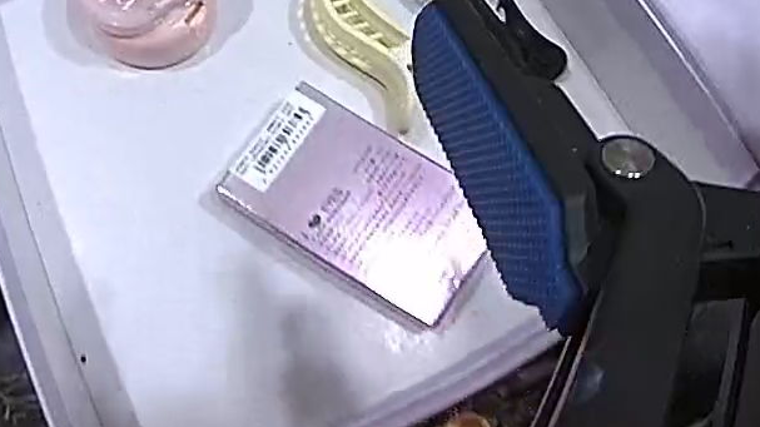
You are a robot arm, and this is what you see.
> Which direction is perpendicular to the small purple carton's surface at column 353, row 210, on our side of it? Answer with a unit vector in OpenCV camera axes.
x=0.11, y=-0.19, z=-0.97
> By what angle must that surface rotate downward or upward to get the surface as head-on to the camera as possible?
Turn it 11 degrees down.
